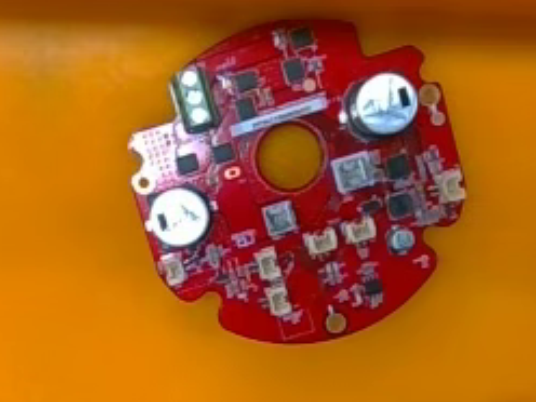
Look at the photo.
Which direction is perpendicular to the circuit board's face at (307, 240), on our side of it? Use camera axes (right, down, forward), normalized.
x=0.05, y=0.01, z=-1.00
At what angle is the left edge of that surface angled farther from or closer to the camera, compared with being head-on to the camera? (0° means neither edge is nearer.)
closer by 6°
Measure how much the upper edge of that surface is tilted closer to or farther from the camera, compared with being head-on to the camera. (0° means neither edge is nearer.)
closer by 3°
